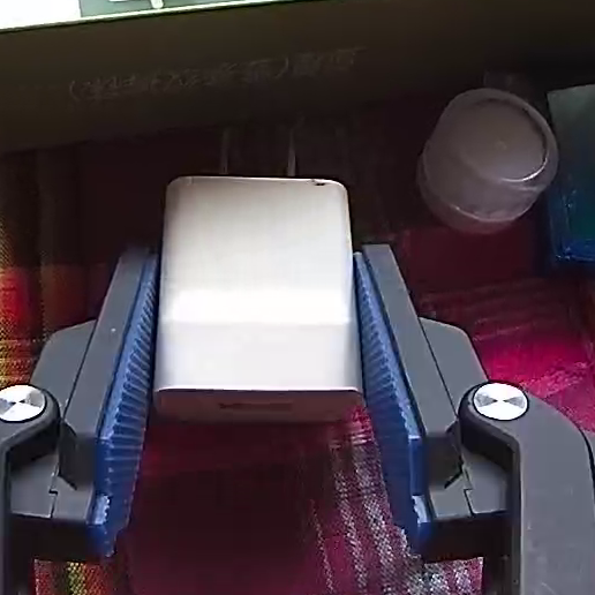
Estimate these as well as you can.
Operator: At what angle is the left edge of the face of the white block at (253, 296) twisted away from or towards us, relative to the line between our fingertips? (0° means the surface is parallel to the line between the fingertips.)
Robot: towards by 2°
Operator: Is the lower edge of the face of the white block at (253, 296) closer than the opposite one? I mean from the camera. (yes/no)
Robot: yes
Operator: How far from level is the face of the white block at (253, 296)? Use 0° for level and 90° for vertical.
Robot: 4°
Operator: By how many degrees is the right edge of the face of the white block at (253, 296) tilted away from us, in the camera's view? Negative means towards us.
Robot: 3
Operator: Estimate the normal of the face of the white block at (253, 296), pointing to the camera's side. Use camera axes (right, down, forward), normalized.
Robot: (0.11, -0.36, -0.93)
